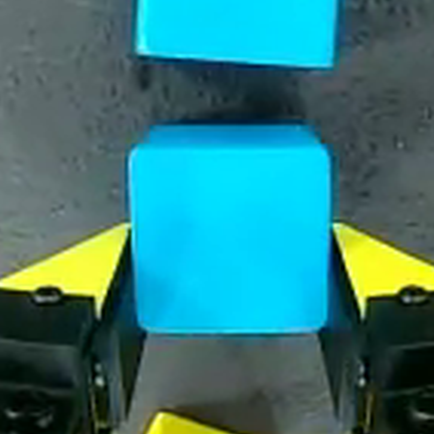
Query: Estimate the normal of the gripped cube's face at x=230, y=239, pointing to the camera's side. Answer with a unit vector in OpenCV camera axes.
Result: (0.01, 0.27, -0.96)
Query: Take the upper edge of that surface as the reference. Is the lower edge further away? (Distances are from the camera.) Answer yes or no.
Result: Yes.
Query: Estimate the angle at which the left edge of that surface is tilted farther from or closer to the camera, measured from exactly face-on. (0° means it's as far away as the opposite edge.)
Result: Closer by 2 deg.
